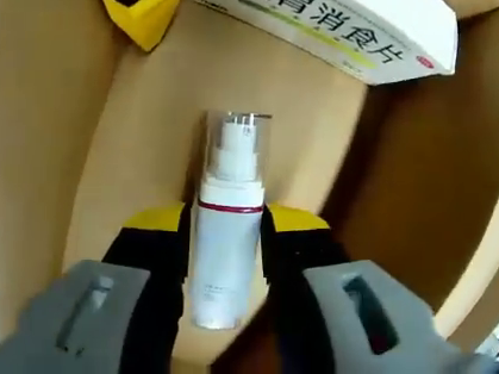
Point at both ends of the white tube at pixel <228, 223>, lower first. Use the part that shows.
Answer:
<217, 329> and <235, 113>
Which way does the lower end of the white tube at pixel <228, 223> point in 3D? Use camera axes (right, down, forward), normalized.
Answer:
(-0.07, 0.98, 0.21)
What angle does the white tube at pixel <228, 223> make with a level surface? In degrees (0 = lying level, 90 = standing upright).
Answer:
5°
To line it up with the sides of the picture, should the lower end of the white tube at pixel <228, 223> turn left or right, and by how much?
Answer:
turn it 5° right
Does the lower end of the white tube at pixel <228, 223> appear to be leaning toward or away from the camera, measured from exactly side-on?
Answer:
away
